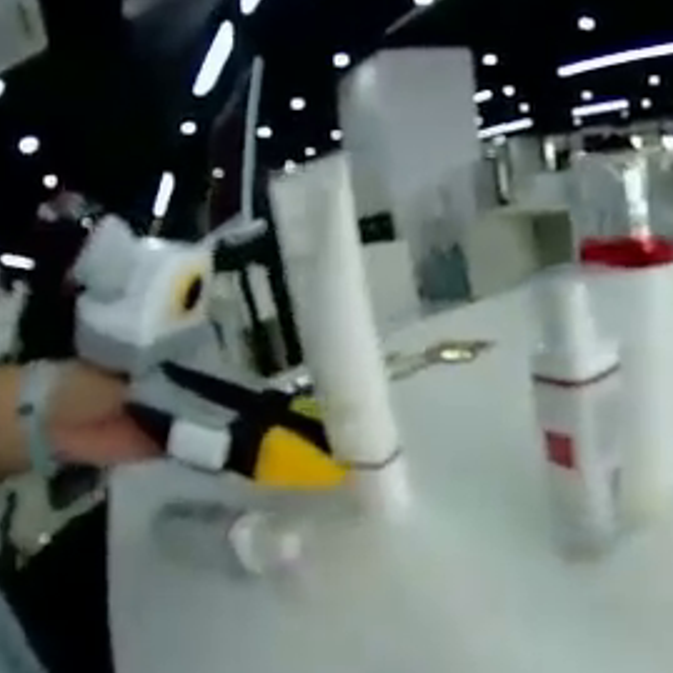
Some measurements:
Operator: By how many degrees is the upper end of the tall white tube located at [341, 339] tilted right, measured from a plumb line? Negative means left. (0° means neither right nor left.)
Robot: 1
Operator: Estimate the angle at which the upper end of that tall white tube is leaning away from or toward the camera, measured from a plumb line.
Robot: 2 degrees away
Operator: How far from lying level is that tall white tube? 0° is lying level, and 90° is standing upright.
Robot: 88 degrees
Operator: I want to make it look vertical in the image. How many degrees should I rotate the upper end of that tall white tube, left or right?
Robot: Turn it 13 degrees right
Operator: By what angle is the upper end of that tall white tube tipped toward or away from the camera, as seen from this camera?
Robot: 11 degrees toward
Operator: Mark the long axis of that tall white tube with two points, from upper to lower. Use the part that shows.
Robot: [309, 161] and [390, 516]
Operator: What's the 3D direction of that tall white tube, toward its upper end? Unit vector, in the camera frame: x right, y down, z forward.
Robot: x=-0.25, y=-0.95, z=-0.16
